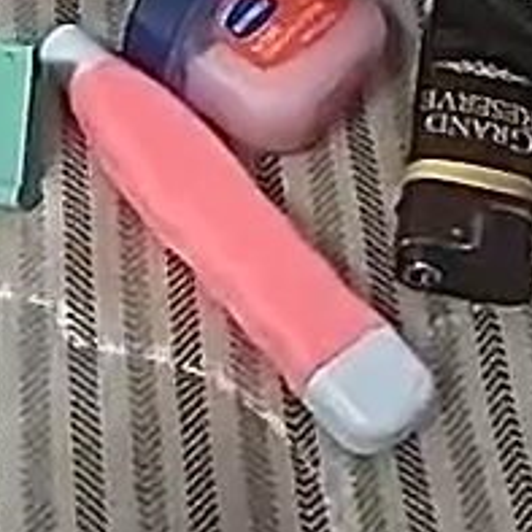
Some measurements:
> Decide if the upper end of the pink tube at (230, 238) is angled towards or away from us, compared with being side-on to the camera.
Away from us
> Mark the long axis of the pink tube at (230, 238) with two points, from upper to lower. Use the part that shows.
(51, 34) and (411, 438)
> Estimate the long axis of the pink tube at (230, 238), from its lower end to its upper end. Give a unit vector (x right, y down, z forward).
[-0.63, -0.70, 0.33]
